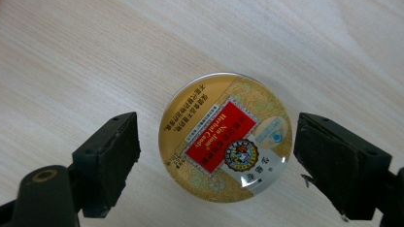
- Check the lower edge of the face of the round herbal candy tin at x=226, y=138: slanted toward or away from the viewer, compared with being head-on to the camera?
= away from the viewer
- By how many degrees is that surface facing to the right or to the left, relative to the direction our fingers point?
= 2 degrees to the left
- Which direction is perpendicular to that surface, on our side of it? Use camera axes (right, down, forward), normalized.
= (0.00, 0.17, -0.99)
